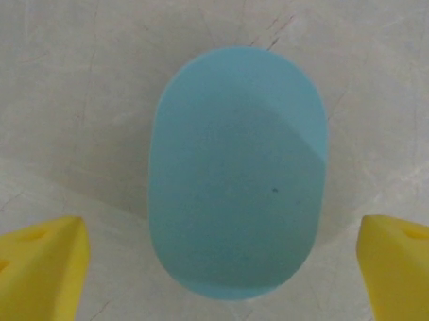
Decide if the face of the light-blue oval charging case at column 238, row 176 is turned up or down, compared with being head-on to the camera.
Down.
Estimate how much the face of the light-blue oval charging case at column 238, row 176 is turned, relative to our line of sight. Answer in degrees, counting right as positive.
4
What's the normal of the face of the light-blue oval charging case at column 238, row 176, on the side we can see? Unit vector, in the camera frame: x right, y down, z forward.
[0.01, 0.26, -0.97]
